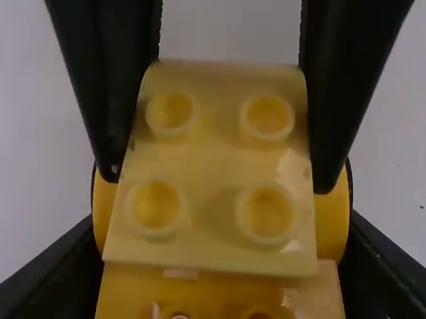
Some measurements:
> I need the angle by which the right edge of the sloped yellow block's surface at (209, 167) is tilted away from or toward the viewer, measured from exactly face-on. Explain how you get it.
Normal (right, down, forward): (-0.09, -0.27, -0.96)
Result: 6° toward
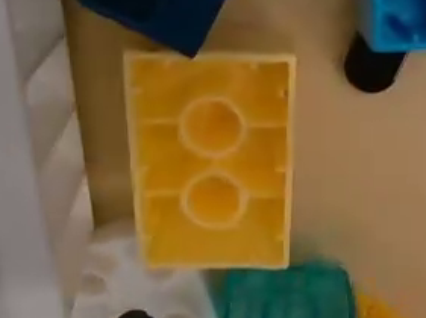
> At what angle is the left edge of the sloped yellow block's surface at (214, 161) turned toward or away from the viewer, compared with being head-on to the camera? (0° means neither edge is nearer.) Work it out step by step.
Normal (right, down, forward): (-0.06, 0.46, -0.88)
Result: 4° away
